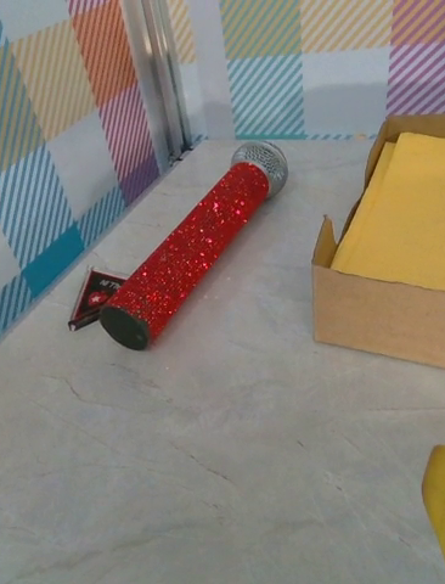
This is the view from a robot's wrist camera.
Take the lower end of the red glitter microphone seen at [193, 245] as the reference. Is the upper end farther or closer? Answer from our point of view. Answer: farther
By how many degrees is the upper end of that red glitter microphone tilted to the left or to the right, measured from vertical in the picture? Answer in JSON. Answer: {"direction": "right", "degrees": 39}
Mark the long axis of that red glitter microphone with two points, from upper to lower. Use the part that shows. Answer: [275, 145] and [115, 340]
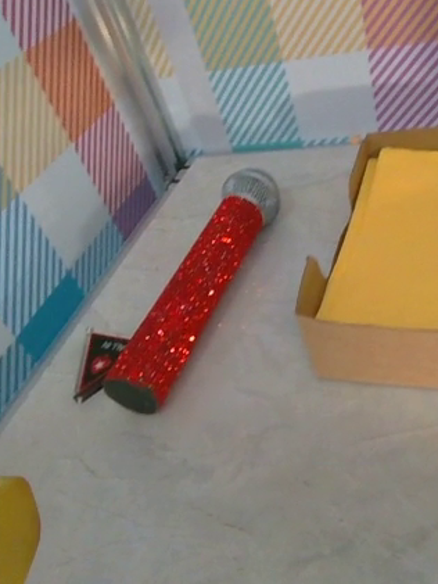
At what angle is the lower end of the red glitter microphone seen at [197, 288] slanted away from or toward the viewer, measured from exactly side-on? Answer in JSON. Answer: {"direction": "toward", "degrees": 36}
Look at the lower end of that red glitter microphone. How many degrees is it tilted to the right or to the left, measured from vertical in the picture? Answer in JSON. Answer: {"direction": "left", "degrees": 32}
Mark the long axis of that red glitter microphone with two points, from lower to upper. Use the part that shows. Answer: [122, 406] and [269, 174]
